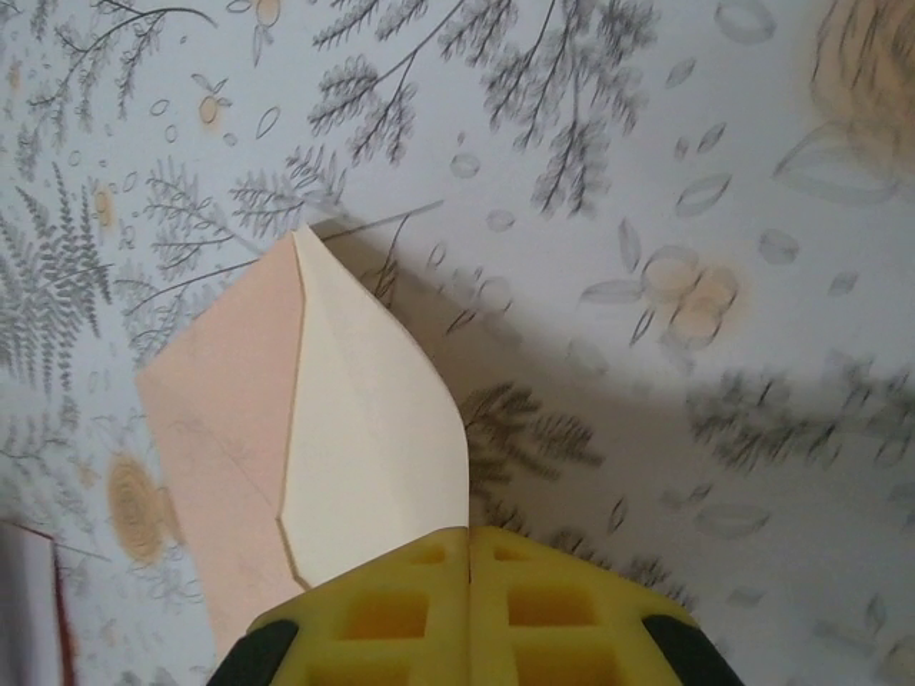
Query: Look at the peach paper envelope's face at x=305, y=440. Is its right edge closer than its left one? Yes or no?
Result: yes
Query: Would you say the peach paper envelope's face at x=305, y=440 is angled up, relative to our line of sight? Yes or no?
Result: no
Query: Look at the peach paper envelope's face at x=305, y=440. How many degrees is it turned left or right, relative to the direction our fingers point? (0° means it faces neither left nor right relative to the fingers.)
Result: left by 36 deg
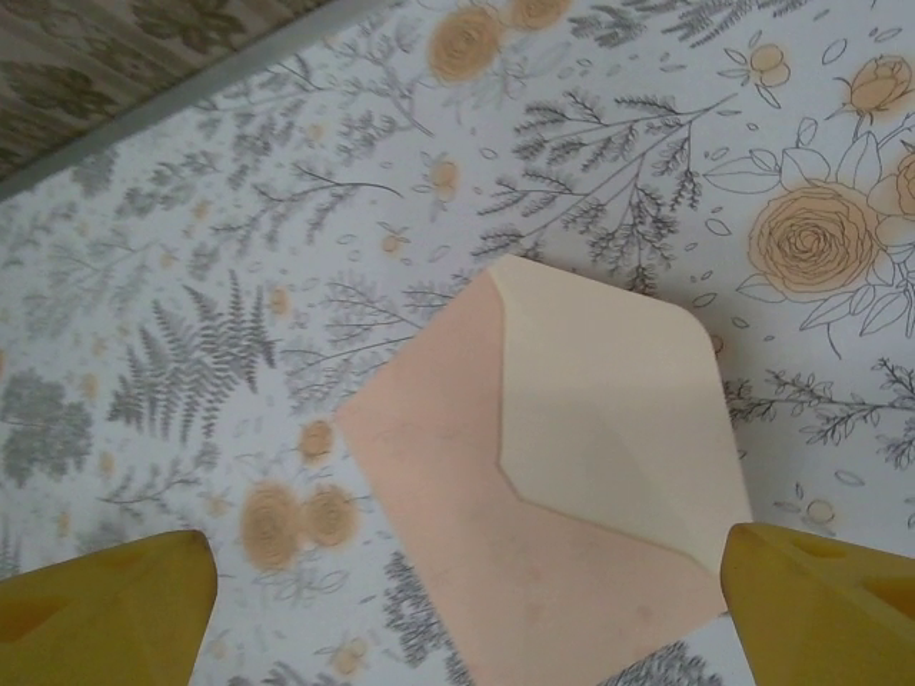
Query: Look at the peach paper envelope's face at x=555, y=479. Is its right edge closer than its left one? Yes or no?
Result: yes
